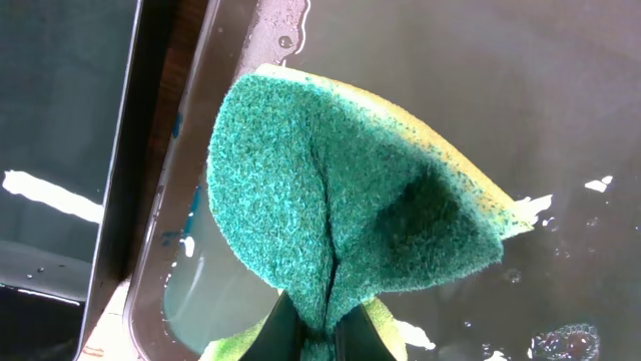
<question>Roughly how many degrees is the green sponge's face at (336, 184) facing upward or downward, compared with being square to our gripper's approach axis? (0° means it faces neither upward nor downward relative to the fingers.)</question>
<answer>up by 30°</answer>
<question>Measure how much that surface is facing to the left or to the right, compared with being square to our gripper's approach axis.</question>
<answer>left by 8°</answer>
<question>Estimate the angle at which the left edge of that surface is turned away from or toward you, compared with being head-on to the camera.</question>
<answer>away by 4°</answer>
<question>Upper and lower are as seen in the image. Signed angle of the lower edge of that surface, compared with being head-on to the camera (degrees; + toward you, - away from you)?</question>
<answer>3</answer>
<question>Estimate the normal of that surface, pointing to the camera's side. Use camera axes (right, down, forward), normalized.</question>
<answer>x=-0.12, y=-0.07, z=-0.99</answer>
